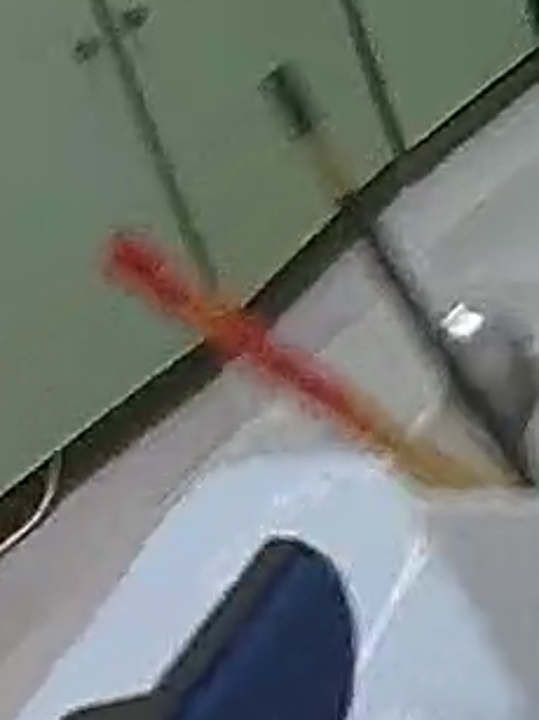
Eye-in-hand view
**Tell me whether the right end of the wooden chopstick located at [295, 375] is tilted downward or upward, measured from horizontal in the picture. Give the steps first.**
Ends: right [485, 501]; left [110, 242]
Result: downward

